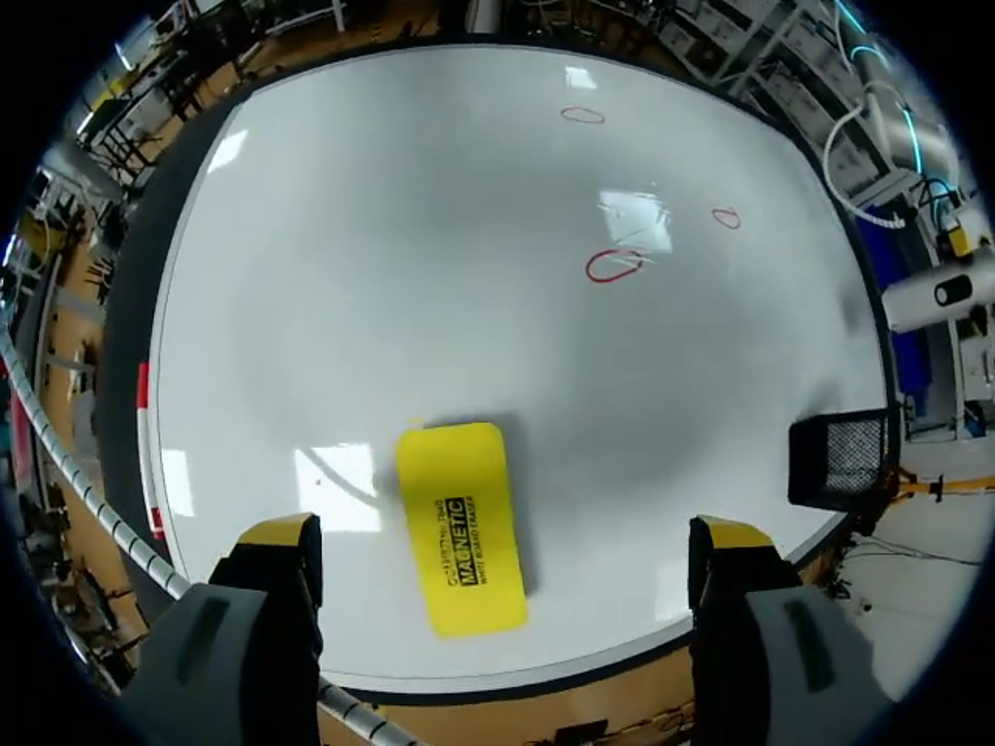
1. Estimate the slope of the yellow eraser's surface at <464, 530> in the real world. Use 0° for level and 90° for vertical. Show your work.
Normal (right, down, forward): [0.13, -0.16, -0.98]
Up: [0.10, -0.16, -0.98]
Result: 2 degrees.
